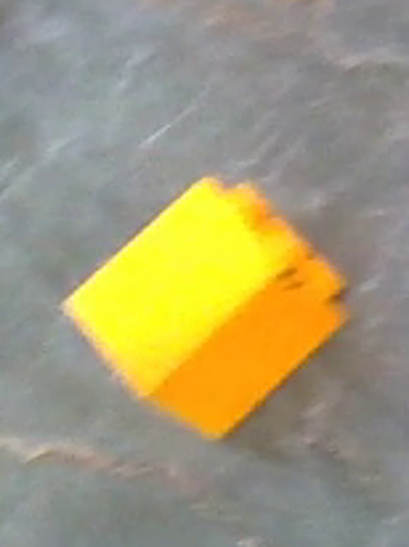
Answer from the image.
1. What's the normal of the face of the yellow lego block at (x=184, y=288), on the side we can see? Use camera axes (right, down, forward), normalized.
(-0.47, -0.39, -0.79)
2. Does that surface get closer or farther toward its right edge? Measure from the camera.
closer
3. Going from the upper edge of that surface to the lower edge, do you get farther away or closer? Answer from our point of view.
closer
